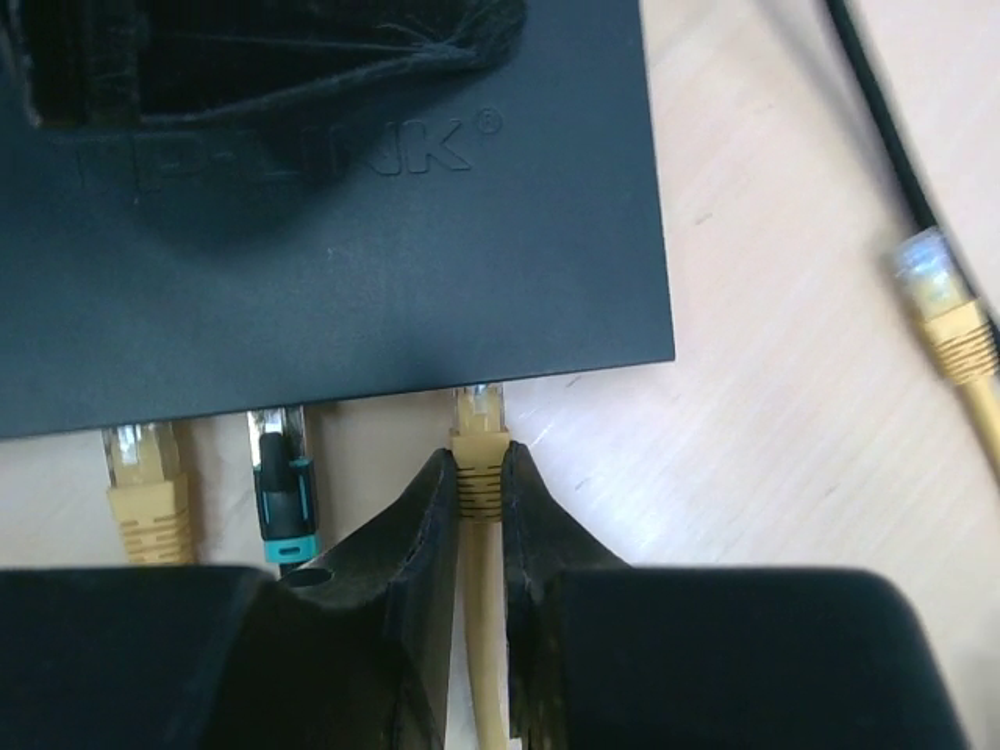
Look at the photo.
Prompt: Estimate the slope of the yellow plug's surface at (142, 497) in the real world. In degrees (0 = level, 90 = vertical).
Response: 5 degrees

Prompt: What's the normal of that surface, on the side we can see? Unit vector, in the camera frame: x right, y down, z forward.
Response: x=0.22, y=0.02, z=-0.98

